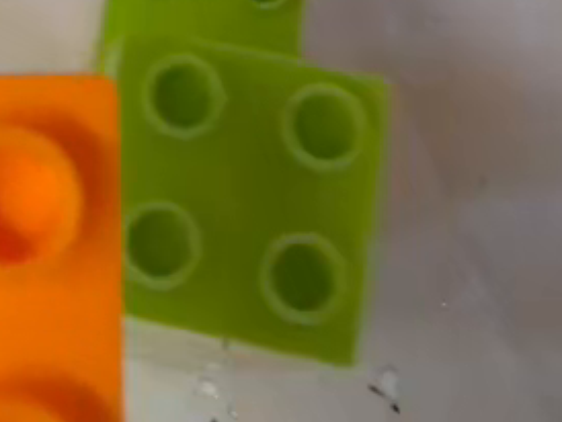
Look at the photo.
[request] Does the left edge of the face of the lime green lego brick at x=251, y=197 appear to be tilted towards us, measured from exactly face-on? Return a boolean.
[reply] true
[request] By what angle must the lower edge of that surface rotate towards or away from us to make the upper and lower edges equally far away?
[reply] turn it 5° away from us
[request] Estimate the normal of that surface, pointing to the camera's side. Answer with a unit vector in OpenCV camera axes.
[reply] x=0.23, y=-0.08, z=-0.97
